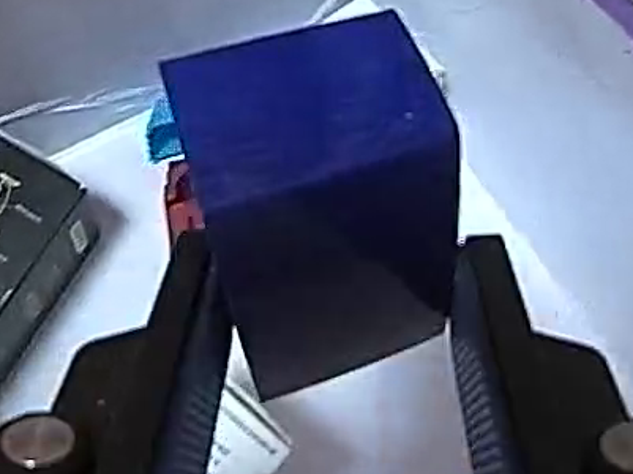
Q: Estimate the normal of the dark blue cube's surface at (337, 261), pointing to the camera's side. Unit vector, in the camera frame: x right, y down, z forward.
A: x=0.31, y=0.80, z=-0.52
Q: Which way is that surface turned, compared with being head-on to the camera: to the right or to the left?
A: right
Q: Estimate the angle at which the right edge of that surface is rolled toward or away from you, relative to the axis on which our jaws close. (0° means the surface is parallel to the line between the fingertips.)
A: away by 19 deg
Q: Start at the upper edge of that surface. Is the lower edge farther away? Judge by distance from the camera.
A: yes
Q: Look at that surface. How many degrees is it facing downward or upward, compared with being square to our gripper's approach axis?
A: down by 29 deg
